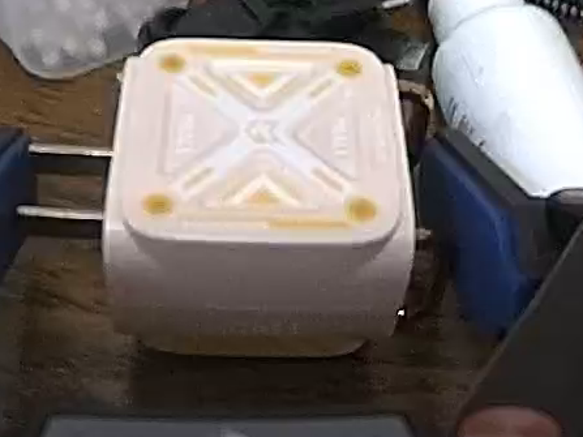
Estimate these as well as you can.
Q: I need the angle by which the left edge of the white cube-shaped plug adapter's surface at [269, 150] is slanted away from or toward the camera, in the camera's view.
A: 2 degrees toward the camera
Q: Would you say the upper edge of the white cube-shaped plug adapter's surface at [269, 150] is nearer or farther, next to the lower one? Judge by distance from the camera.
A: farther
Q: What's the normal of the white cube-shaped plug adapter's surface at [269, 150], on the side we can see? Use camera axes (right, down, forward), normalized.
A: (0.04, -0.63, -0.77)
